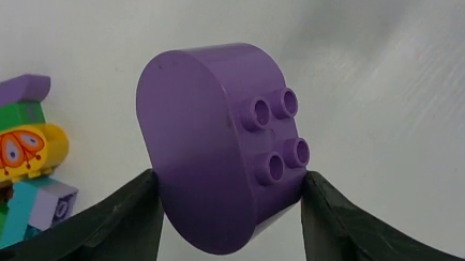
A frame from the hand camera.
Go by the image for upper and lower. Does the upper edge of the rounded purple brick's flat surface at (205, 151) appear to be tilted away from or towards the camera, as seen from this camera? towards
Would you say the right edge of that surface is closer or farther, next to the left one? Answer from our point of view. closer
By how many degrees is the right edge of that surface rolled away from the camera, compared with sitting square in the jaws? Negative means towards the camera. -32
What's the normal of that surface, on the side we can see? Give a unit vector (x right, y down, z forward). [-0.57, 0.26, -0.78]
